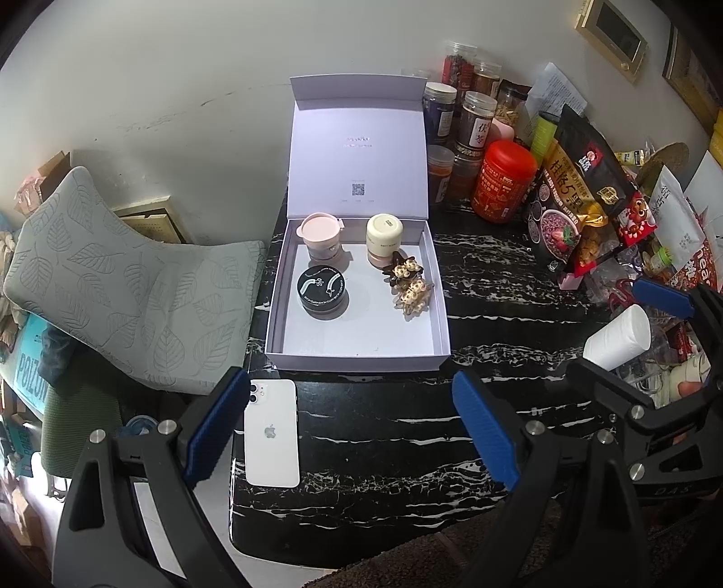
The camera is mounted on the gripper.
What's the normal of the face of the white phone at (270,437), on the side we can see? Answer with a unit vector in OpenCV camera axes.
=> x=-0.01, y=-0.48, z=-0.88
